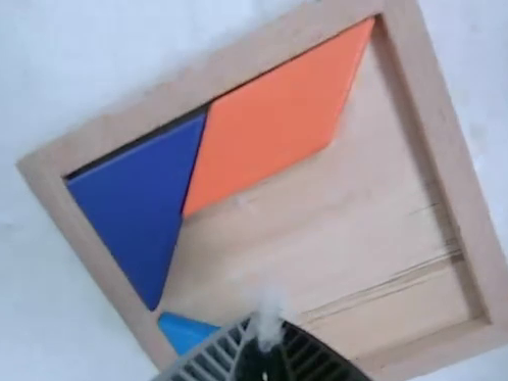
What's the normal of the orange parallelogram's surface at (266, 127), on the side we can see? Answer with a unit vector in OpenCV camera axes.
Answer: x=-0.03, y=0.32, z=-0.95
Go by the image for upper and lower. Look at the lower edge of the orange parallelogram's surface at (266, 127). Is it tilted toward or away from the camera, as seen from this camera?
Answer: Away.
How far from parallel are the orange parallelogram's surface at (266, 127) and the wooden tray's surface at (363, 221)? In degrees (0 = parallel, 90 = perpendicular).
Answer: 3°.
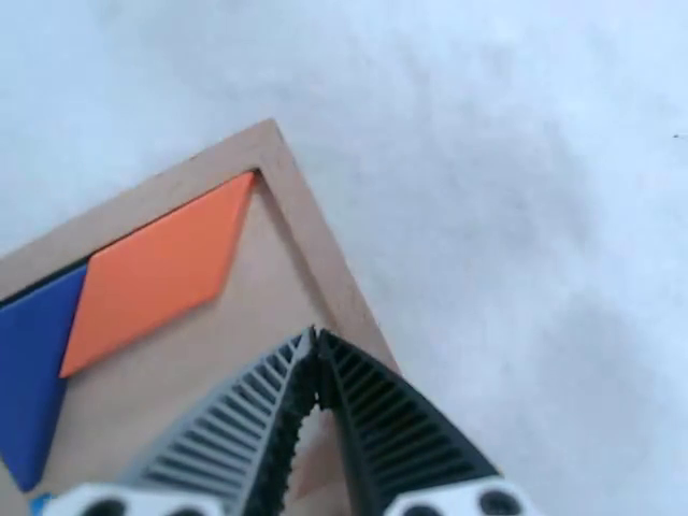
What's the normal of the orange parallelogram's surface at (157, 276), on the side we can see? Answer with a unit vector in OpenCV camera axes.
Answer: x=0.09, y=0.16, z=-0.98
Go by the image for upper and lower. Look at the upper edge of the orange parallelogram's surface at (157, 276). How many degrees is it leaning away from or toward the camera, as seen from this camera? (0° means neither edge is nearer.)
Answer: 12° toward.
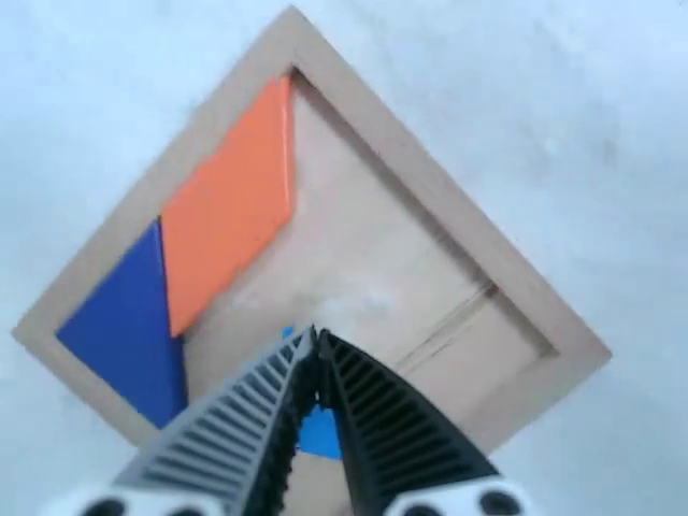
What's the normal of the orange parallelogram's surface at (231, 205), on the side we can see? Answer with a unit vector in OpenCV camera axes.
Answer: x=-0.04, y=0.22, z=-0.97
